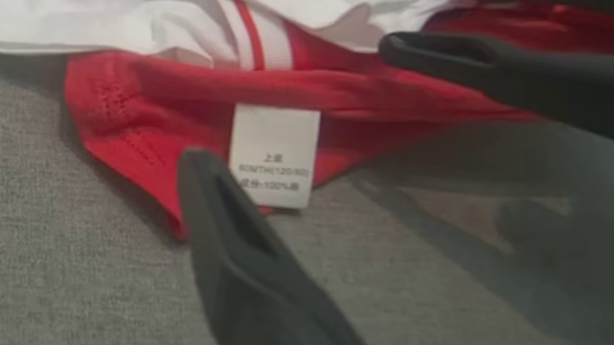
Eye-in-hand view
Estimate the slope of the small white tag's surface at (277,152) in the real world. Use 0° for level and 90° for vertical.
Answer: 44 deg
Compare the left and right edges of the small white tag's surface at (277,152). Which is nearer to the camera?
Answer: left
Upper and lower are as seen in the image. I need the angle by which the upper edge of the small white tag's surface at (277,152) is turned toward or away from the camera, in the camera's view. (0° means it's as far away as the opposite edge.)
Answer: 5 deg toward
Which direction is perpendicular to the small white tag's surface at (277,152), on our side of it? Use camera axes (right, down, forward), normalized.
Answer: (0.25, 0.12, -0.96)
